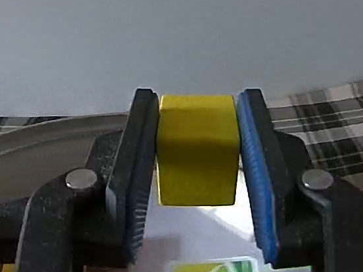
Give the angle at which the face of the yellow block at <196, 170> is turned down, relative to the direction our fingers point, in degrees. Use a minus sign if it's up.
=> 5
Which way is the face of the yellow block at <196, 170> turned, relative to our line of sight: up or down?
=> down
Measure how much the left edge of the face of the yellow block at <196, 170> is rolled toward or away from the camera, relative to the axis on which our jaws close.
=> 1° toward the camera
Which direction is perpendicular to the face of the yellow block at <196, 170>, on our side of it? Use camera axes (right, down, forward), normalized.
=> x=-0.01, y=0.63, z=-0.78
